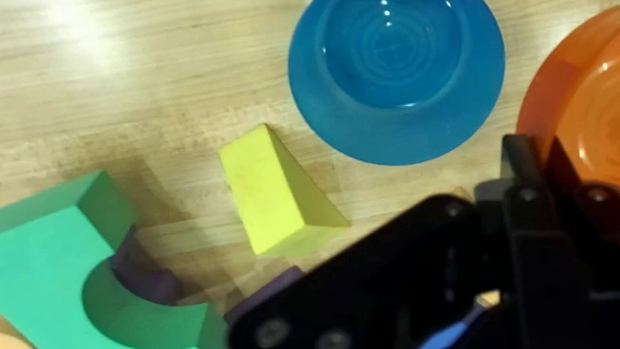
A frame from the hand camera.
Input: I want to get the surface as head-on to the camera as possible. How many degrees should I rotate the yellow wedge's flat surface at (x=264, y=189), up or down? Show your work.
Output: Normal (right, down, forward): x=-0.46, y=-0.11, z=-0.88
Result: Turn it down by 6 degrees.
